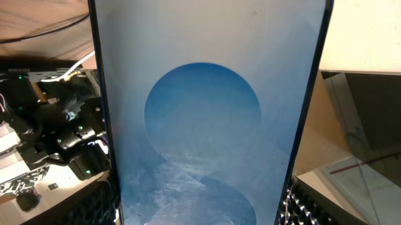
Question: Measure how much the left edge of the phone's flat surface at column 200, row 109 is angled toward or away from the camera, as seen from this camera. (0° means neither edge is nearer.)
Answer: 3° away from the camera.

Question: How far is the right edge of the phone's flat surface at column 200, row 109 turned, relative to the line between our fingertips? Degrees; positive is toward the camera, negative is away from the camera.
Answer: 2

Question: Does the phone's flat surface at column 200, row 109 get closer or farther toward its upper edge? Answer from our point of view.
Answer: Closer.

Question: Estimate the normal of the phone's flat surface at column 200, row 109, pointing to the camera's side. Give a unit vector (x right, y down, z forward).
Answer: (-0.05, 0.33, -0.94)

